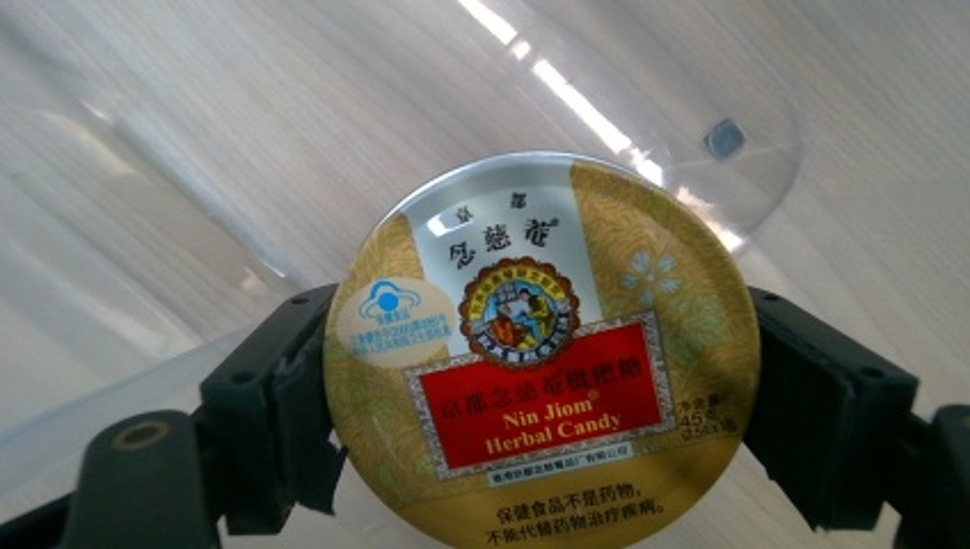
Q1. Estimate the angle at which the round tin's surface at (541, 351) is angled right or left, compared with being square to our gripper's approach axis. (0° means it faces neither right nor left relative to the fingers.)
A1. 2 deg left

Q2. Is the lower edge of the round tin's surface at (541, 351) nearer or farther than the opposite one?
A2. farther

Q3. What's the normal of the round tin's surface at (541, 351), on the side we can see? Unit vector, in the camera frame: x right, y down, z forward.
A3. (-0.02, 0.23, -0.97)

